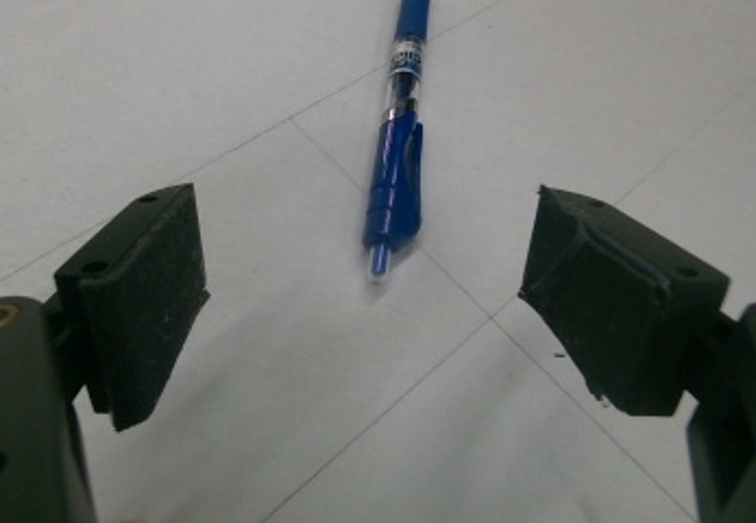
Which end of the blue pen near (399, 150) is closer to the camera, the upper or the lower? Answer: The lower end.
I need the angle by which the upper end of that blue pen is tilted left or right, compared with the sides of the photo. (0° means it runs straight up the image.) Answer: Right by 6°.
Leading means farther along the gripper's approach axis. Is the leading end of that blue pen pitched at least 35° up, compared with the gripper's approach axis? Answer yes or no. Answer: Yes.
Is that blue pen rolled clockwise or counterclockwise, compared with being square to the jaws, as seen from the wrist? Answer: Clockwise.
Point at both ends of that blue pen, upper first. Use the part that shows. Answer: (413, 0) and (385, 283)
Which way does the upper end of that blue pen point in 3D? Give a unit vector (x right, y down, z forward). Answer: [0.10, -0.89, 0.44]
